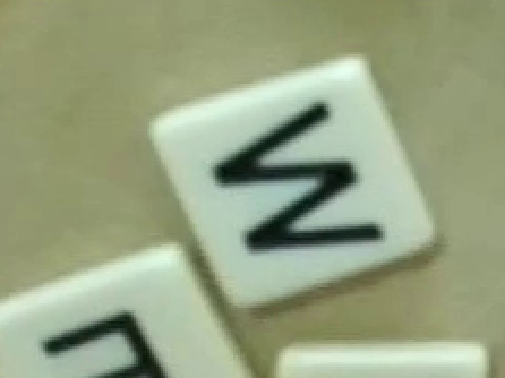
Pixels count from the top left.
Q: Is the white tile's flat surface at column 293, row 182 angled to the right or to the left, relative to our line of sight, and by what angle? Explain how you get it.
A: Normal (right, down, forward): x=-0.17, y=0.29, z=-0.94
Result: to the left by 9°
